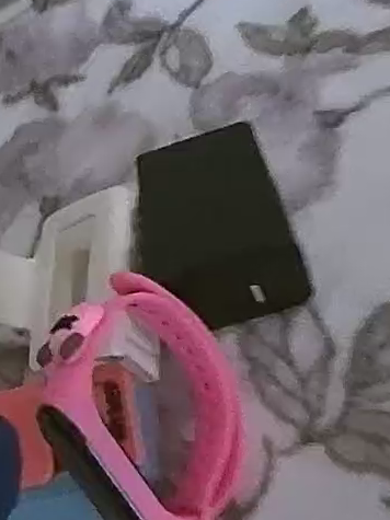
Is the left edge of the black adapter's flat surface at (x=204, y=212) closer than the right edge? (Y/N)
N
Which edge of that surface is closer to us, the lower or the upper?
the lower edge
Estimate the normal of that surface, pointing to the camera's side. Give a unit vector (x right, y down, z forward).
(-0.29, -0.55, -0.78)
